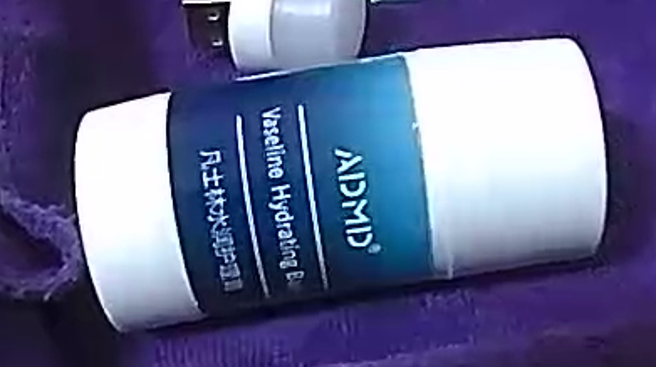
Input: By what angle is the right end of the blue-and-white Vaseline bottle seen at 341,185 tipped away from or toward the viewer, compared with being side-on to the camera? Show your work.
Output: Ends: right 605,142; left 82,247
Axis, left to right (right, down, forward): [0.98, -0.19, 0.00]
Result: Away by 1°
